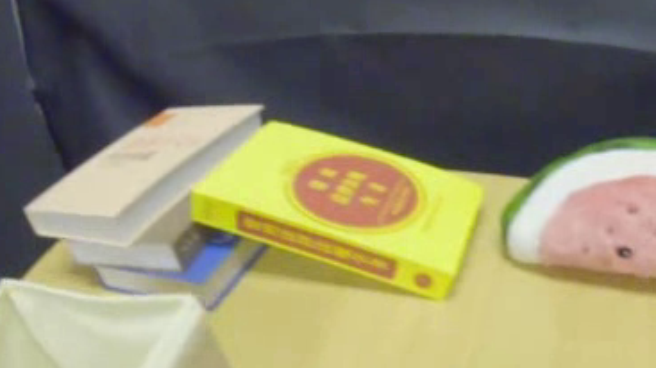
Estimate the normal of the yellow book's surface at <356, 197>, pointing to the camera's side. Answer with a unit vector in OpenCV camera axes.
(0.14, -0.80, -0.59)
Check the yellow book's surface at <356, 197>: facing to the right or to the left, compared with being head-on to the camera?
right
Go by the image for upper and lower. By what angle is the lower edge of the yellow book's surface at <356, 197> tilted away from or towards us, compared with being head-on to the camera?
towards by 52°
